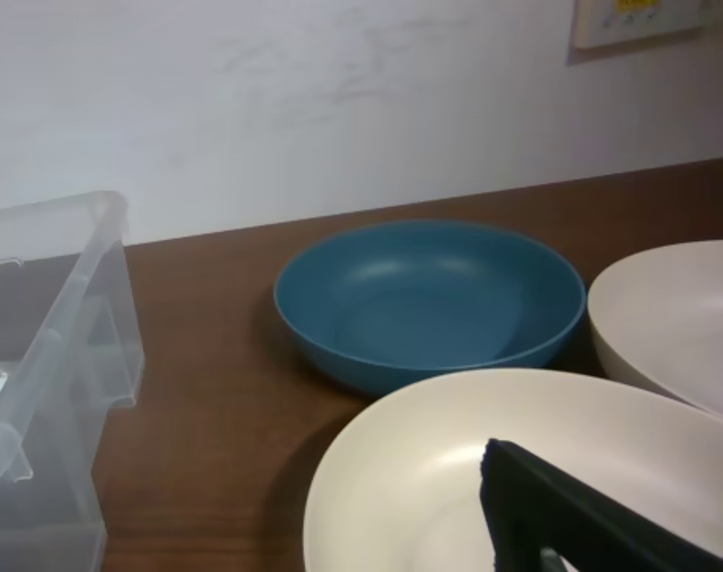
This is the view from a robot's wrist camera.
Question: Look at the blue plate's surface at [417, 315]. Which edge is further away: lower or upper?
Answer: The upper edge.

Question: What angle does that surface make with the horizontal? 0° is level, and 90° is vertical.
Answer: 1 deg.

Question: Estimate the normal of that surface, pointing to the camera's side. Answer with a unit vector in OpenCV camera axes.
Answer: (-0.03, -0.85, -0.52)

